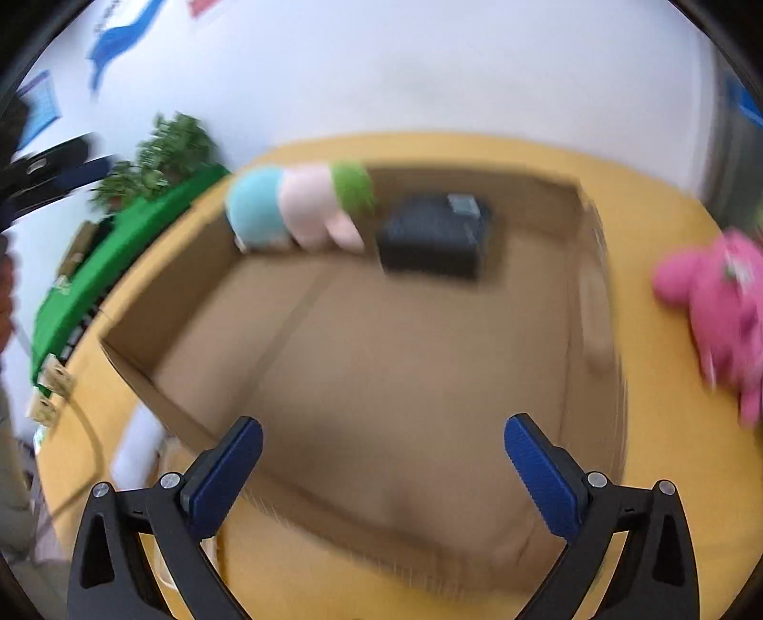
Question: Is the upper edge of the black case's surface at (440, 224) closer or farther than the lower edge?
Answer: Farther.

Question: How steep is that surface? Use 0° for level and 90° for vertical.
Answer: 1 degree.

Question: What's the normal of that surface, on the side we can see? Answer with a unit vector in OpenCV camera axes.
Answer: (-0.19, -0.66, -0.73)

